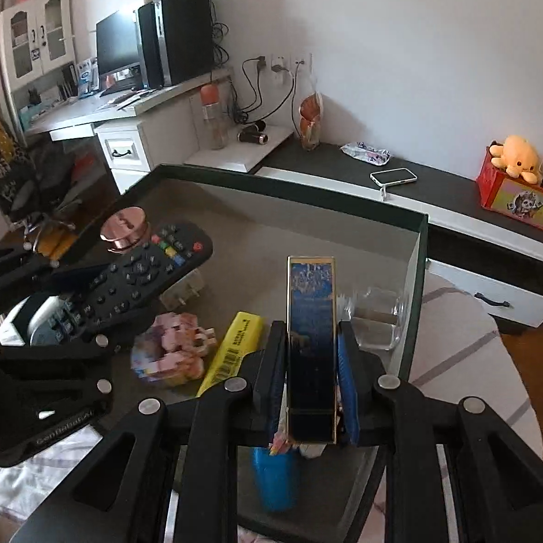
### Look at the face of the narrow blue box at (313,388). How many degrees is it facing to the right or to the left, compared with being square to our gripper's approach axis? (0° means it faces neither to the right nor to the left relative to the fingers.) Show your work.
Normal (right, down, forward): (-0.09, -0.26, -0.96)
Fingers: (0.12, -0.30, 0.95)
Result: To the right by 2 degrees.

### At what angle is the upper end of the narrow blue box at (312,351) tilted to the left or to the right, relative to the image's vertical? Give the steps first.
Ends: upper (313,256); lower (311,446)
Result: To the right by 1 degree.

